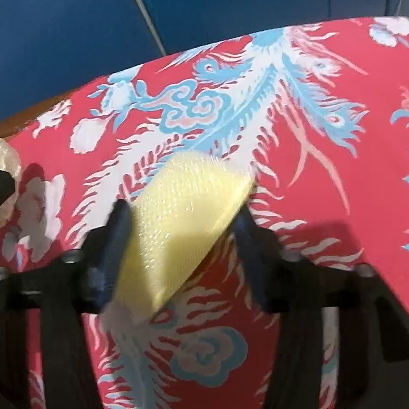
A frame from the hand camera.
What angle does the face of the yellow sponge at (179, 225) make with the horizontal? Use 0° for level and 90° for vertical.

10°

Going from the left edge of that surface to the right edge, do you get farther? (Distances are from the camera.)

No

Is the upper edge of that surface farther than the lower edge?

Yes

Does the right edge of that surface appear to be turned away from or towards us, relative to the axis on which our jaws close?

Towards us

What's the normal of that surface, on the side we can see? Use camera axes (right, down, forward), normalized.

[-0.11, -0.24, -0.96]

